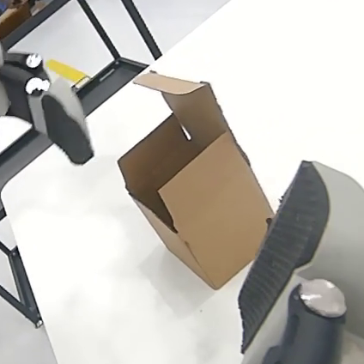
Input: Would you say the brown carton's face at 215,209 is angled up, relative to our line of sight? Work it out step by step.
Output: Normal (right, down, forward): x=0.49, y=0.34, z=-0.80
Result: No.
